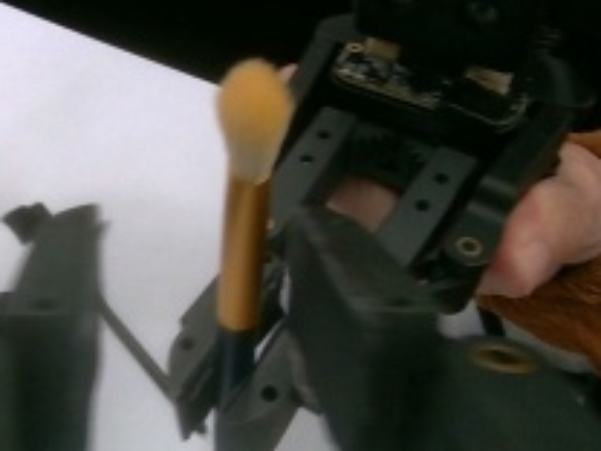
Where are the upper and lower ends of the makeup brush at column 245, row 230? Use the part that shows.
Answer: column 259, row 59 and column 231, row 401
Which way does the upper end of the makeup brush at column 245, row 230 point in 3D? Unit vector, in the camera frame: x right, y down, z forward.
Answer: [0.12, -0.71, -0.70]
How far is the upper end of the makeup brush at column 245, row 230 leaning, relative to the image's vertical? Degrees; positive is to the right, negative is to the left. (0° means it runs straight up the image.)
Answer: 5
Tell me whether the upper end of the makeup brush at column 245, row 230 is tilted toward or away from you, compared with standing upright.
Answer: toward
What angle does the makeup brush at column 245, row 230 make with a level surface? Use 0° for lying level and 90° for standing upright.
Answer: 75 degrees
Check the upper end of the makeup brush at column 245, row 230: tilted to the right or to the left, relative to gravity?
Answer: left
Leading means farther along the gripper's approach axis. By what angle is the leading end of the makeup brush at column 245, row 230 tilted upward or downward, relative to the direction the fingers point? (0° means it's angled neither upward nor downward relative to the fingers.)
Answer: 64 degrees down
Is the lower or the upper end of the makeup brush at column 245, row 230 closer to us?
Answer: upper
